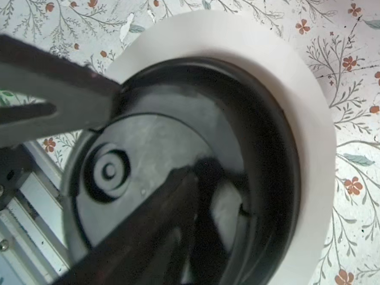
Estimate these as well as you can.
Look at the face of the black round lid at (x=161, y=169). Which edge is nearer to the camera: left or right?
right
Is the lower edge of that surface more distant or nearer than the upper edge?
more distant
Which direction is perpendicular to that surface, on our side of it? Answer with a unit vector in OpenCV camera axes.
[-0.50, 0.21, -0.84]
